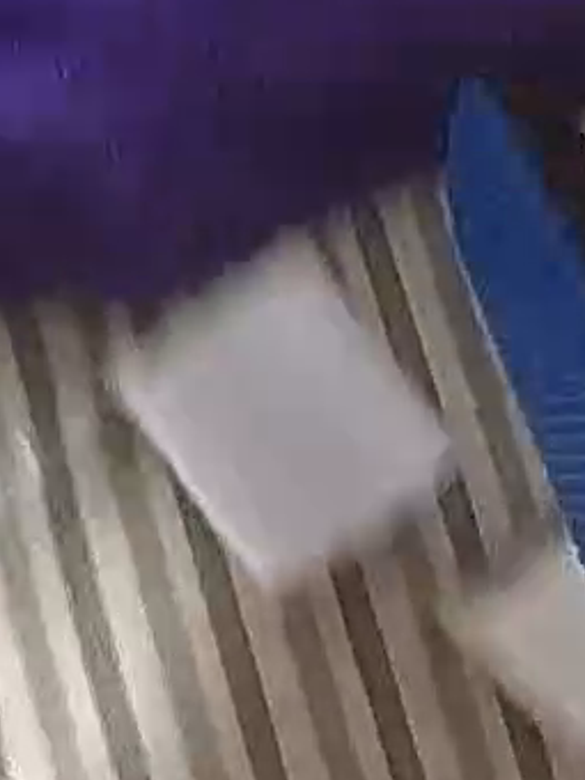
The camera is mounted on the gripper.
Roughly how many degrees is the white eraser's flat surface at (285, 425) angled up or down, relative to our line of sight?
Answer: 6° up.
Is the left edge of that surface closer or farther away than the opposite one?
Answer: Closer.
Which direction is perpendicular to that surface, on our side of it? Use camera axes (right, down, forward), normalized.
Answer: x=0.17, y=-0.13, z=-0.98
